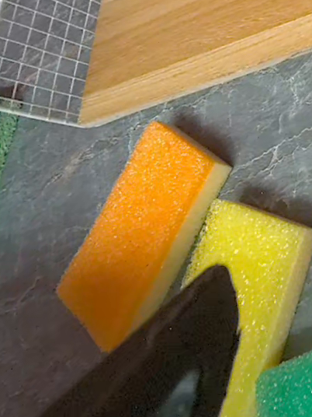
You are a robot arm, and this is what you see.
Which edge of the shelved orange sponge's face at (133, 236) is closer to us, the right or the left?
right
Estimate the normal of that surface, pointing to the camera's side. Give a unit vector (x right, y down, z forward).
[-0.73, -0.11, -0.68]
